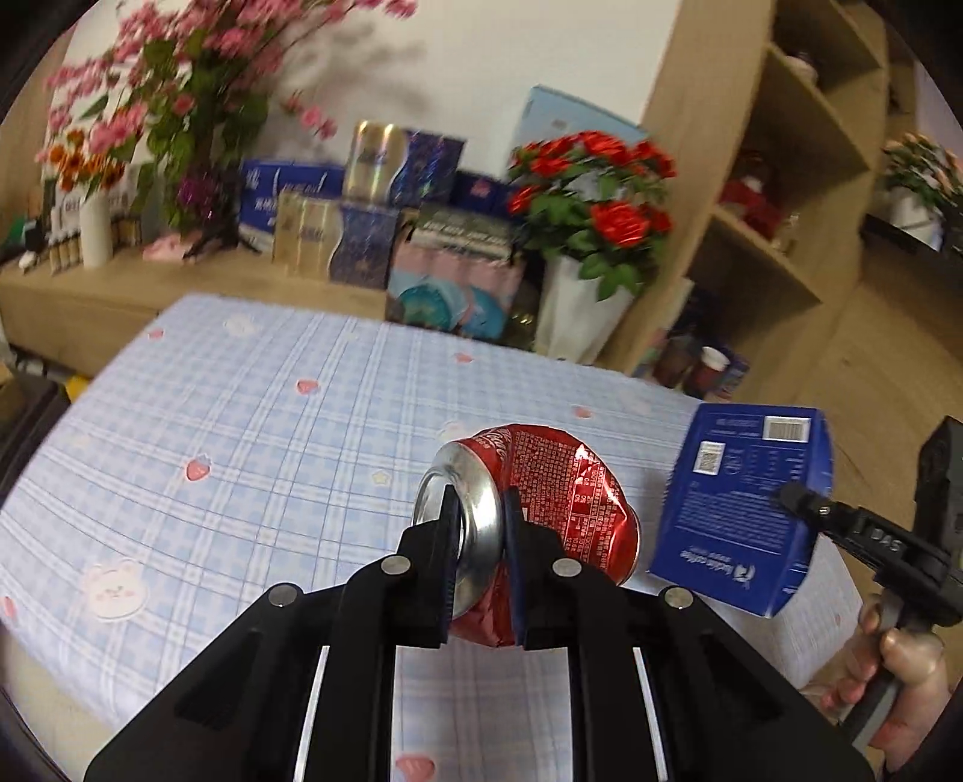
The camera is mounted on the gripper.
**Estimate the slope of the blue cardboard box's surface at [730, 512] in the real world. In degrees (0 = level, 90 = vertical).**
72°.

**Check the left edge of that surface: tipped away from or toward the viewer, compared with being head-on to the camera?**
Away from the viewer.

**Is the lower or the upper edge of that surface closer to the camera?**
The lower edge.

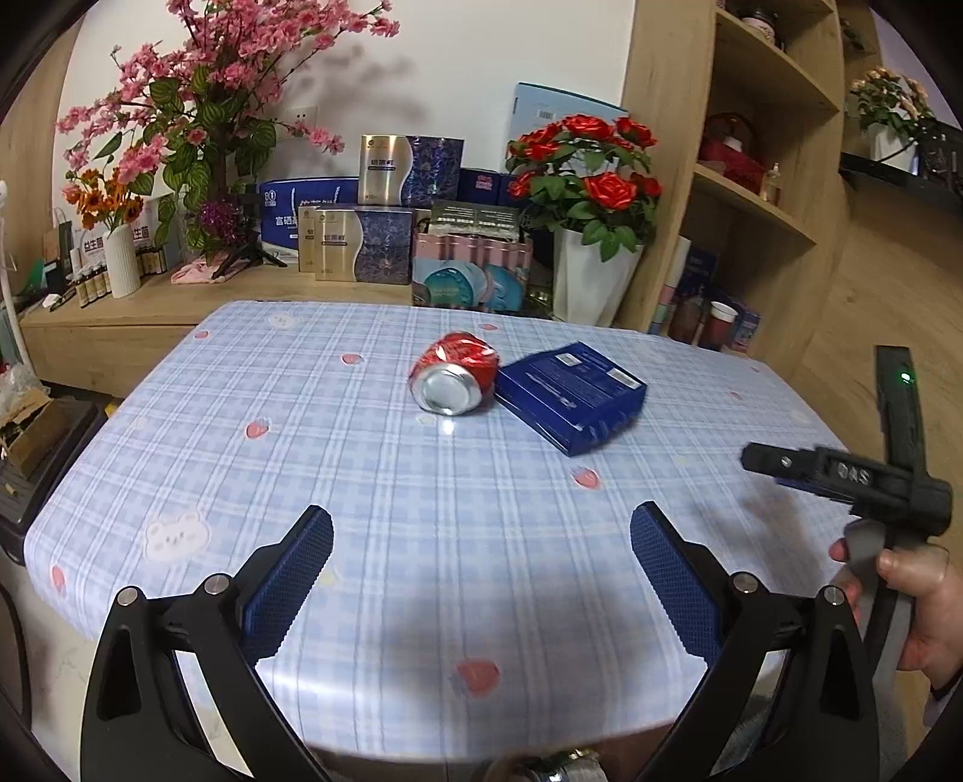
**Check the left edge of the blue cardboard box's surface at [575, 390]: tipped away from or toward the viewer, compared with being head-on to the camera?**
Toward the viewer.

